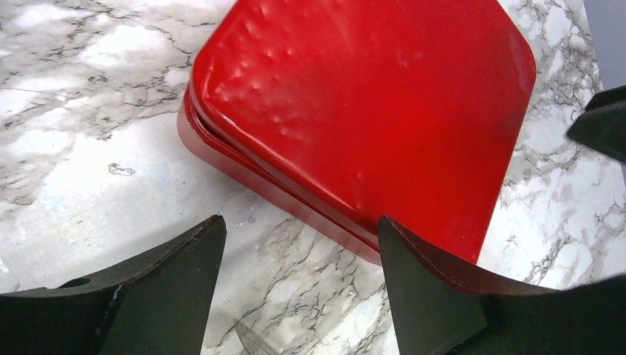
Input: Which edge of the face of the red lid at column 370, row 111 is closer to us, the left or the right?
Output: left
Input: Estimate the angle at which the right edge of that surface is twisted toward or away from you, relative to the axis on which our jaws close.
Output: 26 deg away
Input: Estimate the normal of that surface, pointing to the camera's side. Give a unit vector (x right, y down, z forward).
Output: x=0.44, y=-0.05, z=-0.89
